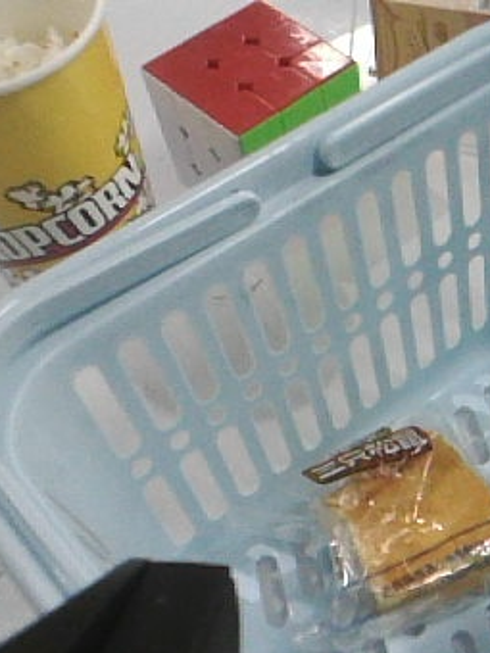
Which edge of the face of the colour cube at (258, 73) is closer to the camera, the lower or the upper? lower
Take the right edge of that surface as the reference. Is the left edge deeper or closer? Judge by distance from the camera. deeper
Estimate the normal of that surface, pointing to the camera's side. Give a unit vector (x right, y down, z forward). (-0.19, -0.59, -0.79)
